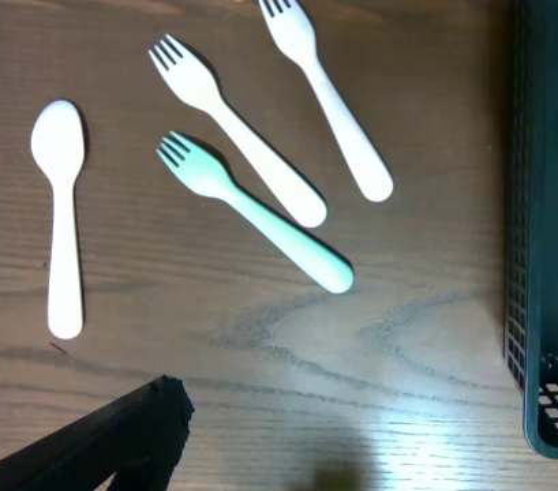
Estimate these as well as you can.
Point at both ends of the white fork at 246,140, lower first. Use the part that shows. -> 321,222 and 157,43
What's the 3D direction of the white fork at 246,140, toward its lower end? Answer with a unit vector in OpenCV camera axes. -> (0.67, 0.74, -0.07)
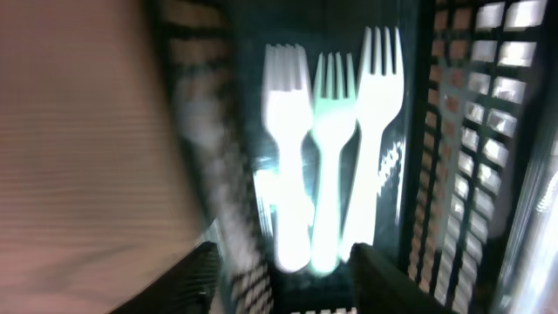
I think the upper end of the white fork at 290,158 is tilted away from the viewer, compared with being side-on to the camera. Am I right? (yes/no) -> No
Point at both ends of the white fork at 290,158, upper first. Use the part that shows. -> 286,45 and 293,271
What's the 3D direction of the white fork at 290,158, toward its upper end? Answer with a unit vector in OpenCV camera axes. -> (-0.04, -0.90, -0.43)
